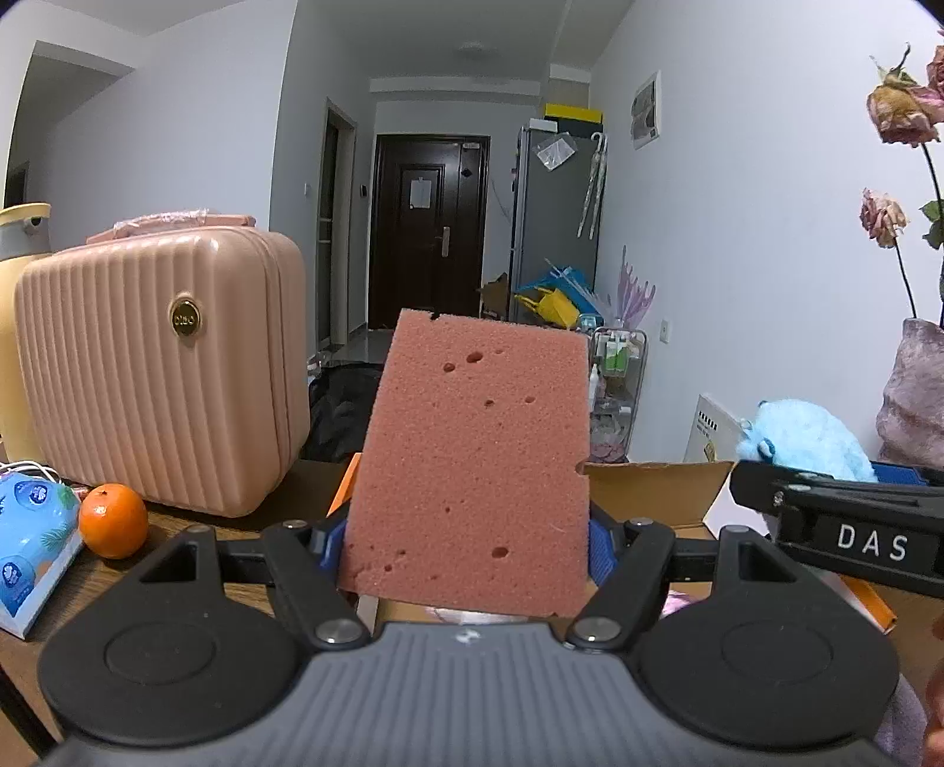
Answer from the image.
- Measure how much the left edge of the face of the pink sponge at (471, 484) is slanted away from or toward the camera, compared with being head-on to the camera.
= toward by 3°
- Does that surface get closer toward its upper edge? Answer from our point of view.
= no
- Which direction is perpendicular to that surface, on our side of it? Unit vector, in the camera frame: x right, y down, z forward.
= x=0.06, y=-0.52, z=-0.85
